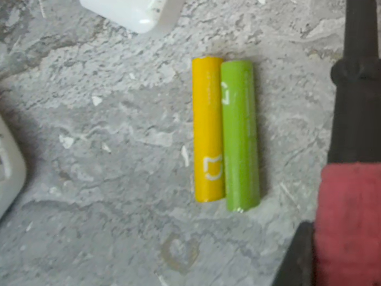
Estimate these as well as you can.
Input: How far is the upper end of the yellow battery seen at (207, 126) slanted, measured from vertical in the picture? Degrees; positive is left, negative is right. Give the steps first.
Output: Ends: upper (204, 57); lower (209, 201)
Result: 2
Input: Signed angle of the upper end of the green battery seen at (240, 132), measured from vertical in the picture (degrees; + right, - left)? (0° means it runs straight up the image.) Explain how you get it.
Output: Ends: upper (236, 60); lower (244, 211)
Result: -3
